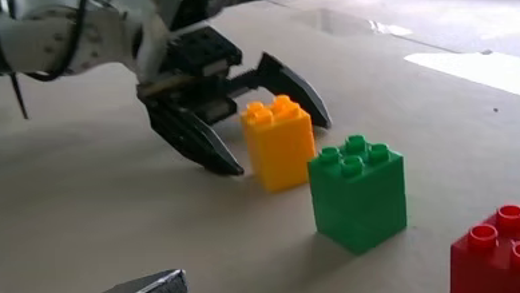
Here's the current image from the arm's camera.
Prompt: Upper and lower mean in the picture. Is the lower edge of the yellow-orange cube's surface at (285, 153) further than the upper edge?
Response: Yes

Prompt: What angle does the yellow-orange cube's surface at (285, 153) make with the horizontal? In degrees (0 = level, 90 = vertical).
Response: 88°

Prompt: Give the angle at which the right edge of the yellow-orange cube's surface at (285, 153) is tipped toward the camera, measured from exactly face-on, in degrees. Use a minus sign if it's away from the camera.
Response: -19

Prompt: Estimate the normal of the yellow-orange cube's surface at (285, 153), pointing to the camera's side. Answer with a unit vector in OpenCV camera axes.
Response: x=0.26, y=0.31, z=-0.91

